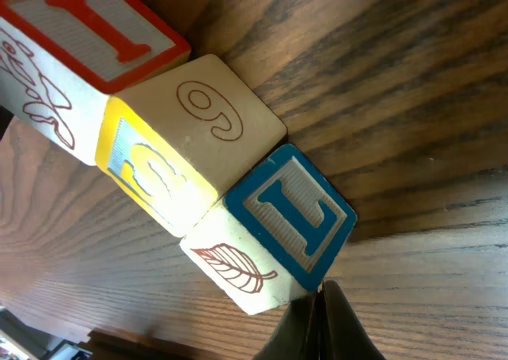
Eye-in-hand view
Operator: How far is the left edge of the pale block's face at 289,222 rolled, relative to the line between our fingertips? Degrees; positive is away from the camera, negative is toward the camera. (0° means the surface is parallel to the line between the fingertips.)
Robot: -35
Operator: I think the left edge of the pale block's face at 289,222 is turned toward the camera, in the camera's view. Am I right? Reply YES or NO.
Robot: YES
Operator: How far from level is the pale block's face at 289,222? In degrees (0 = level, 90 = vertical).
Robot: 82 degrees
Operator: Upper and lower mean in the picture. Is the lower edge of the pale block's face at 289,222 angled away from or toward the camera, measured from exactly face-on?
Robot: toward the camera
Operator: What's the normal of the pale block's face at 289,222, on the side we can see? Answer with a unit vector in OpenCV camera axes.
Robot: (0.42, -0.33, -0.85)
